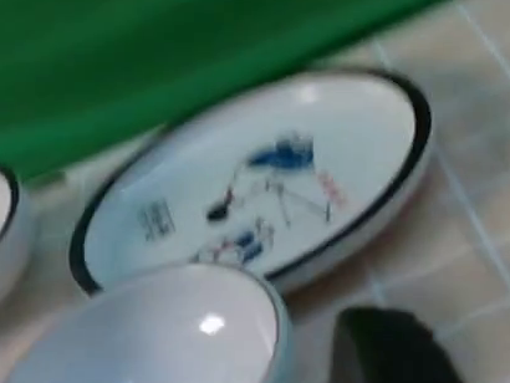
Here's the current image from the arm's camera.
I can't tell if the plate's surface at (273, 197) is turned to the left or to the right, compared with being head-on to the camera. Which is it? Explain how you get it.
Normal (right, down, forward): [-0.43, -0.75, -0.51]
Result: left
